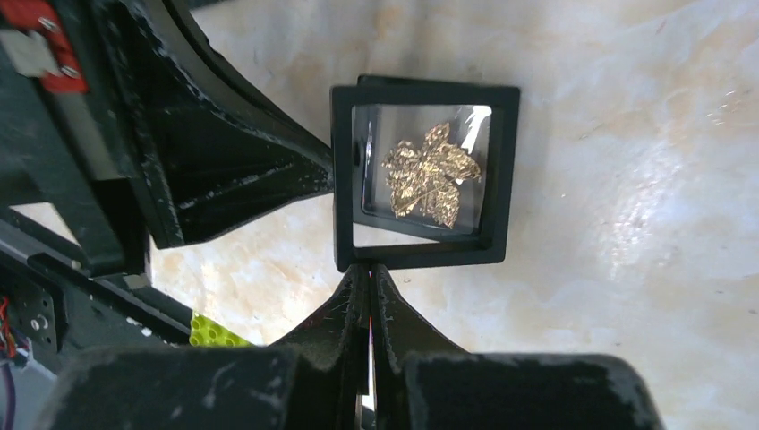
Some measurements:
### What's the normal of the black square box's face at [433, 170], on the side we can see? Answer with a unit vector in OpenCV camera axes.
x=-0.39, y=0.23, z=-0.89

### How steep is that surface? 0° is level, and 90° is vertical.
2°

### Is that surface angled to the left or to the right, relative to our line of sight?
left

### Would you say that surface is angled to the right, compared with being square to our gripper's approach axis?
no

